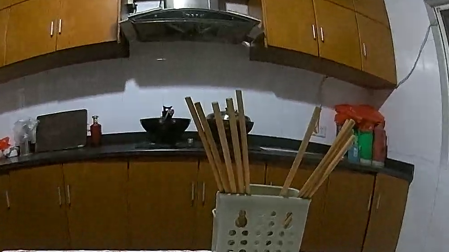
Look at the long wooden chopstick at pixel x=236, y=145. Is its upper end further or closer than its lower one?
Closer
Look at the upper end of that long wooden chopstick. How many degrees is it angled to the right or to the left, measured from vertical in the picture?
Left by 8°
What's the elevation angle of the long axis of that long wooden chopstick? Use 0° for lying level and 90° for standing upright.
69°
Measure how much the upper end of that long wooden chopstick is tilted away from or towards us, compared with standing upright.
Towards by 19°
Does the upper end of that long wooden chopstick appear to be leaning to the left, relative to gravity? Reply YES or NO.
YES
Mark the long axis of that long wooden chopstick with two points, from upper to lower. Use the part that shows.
x=228, y=98 and x=242, y=193
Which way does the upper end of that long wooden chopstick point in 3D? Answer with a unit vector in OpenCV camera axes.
x=-0.14, y=-0.95, z=-0.28
